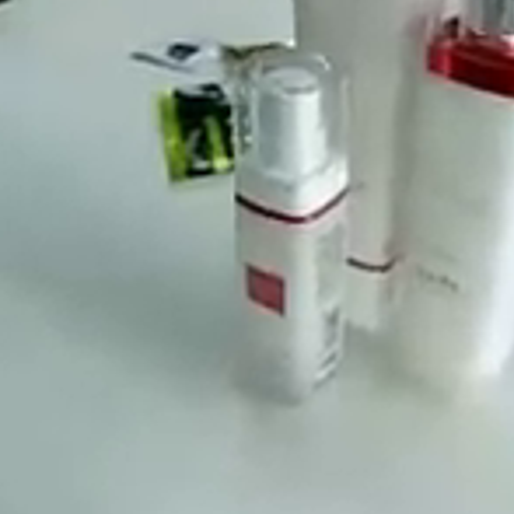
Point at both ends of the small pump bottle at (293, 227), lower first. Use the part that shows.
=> (292, 400) and (292, 54)
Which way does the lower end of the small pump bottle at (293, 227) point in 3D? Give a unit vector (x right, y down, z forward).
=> (0.02, 0.85, 0.53)
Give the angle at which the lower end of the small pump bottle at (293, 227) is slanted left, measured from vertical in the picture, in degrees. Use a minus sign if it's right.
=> 0
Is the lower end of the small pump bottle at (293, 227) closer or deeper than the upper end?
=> Deeper
